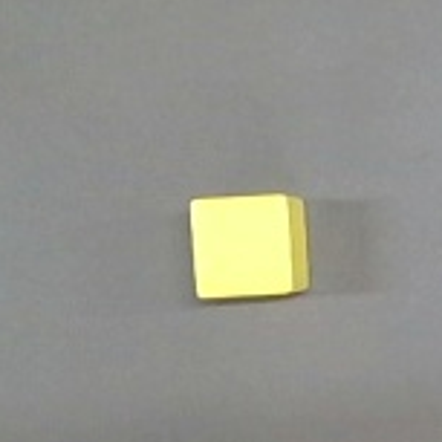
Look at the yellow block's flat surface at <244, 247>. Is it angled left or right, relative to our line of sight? Left
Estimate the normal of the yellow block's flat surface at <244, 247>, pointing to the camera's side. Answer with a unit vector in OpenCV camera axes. (-0.32, -0.01, -0.95)
